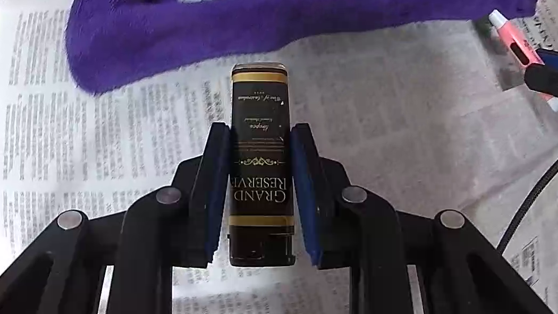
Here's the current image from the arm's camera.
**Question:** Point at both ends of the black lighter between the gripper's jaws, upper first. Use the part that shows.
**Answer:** column 256, row 63 and column 264, row 267

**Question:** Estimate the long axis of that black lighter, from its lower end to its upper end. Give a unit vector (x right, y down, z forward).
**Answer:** x=-0.05, y=-0.99, z=0.15

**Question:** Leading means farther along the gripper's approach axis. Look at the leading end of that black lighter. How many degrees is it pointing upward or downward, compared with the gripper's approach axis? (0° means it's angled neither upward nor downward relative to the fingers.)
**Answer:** 47° upward

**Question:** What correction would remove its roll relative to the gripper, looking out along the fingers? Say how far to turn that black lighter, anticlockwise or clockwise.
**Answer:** Turn it 3° clockwise

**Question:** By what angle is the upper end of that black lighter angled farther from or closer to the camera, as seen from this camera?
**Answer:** 8° farther from the camera

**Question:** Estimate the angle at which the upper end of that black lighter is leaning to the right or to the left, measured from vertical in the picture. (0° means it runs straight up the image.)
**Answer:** 2° to the left

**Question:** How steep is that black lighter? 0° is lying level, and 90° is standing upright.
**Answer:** 2°

